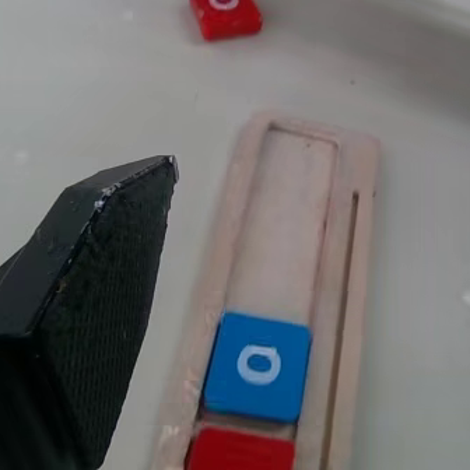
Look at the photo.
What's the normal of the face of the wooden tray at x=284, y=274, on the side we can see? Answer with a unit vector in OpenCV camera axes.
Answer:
x=0.08, y=-0.42, z=-0.90
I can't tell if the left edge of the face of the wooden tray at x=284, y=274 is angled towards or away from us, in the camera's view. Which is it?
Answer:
towards
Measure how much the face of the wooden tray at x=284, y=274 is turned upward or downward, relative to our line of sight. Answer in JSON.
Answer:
{"direction": "up", "degrees": 21}
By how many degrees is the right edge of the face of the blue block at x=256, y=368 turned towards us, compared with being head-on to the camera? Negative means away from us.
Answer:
-7
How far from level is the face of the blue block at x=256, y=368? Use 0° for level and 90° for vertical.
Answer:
2 degrees
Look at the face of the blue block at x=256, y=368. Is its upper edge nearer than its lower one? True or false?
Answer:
false
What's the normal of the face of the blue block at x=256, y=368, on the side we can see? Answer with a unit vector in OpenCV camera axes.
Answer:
x=0.08, y=-0.40, z=-0.91
